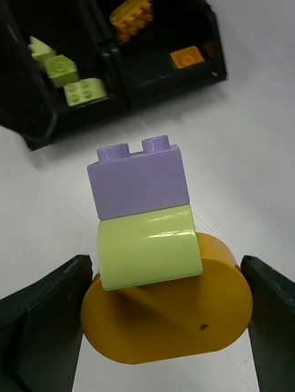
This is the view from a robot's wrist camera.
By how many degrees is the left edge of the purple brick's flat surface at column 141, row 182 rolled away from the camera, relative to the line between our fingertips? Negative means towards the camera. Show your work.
Normal (right, down, forward): (-0.03, 0.15, -0.99)
Line between the fingertips: (1.00, -0.01, -0.07)
Result: -2
